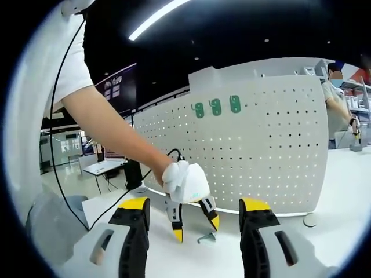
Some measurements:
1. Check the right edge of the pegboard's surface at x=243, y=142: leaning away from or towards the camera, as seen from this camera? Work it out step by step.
Normal (right, down, forward): x=-0.60, y=0.12, z=-0.79
Result: towards the camera
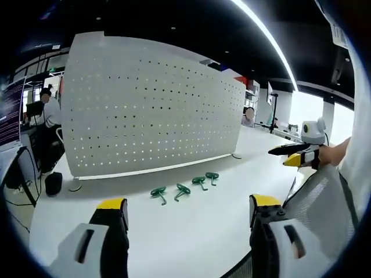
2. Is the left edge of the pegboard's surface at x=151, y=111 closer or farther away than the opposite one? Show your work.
Normal (right, down, forward): x=0.53, y=0.29, z=-0.80
Result: closer
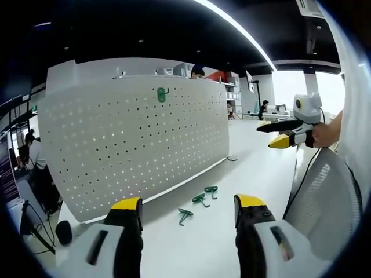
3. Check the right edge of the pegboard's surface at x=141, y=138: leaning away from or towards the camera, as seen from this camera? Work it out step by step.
Normal (right, down, forward): x=0.62, y=0.12, z=-0.77
Result: away from the camera
